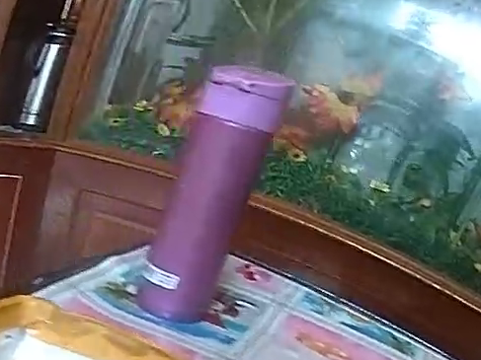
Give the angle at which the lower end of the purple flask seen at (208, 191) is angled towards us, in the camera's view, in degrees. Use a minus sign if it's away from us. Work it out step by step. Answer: Ends: lower (168, 321); upper (253, 66)
Axis, upper to lower (right, down, forward): (-0.31, 0.94, 0.12)
Result: -9
